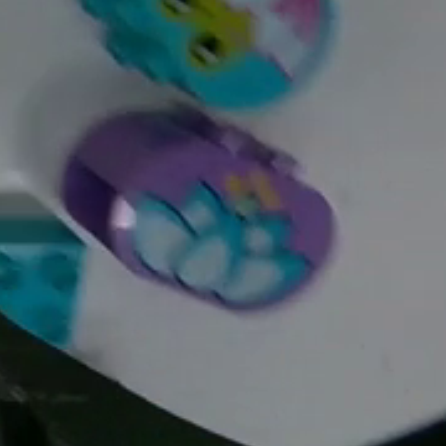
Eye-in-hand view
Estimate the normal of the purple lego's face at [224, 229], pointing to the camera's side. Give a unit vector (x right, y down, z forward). (0.49, 0.38, -0.78)
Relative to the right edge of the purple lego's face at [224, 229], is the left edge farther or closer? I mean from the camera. Closer.
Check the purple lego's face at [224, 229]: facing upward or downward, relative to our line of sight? Downward.
